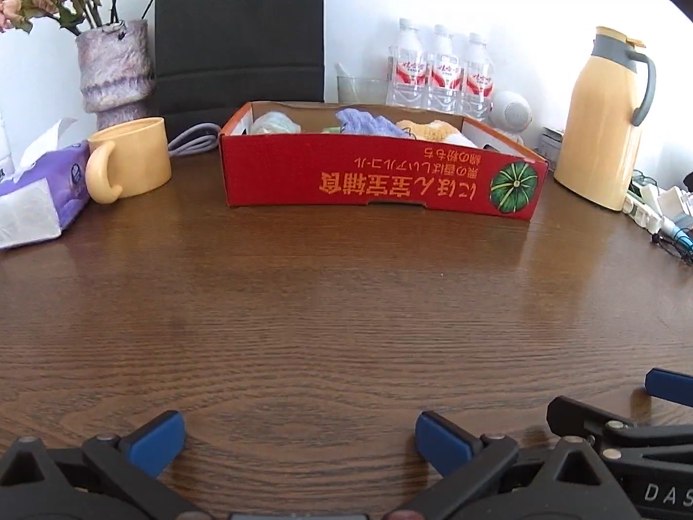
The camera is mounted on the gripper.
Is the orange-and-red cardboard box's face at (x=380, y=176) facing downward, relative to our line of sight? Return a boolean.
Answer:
true
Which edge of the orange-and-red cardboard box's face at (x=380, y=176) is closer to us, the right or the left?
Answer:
the left edge
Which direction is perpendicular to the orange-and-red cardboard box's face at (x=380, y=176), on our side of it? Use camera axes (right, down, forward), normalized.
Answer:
x=0.11, y=0.57, z=-0.81
